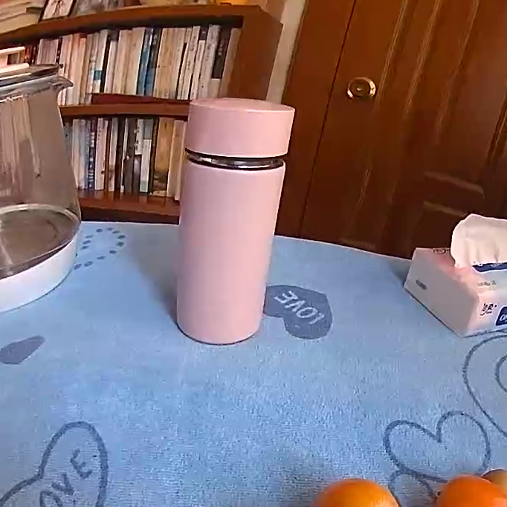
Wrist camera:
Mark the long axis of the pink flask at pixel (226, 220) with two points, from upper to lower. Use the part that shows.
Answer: (242, 99) and (218, 343)
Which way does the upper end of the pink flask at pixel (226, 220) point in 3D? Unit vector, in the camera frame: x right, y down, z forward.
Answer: (0.09, -0.91, -0.41)
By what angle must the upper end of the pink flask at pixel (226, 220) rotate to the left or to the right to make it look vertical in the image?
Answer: turn it left by 6 degrees
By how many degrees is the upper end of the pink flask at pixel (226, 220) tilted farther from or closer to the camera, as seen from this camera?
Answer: closer by 22 degrees
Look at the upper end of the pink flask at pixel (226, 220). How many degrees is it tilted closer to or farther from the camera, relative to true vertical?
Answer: 0 degrees
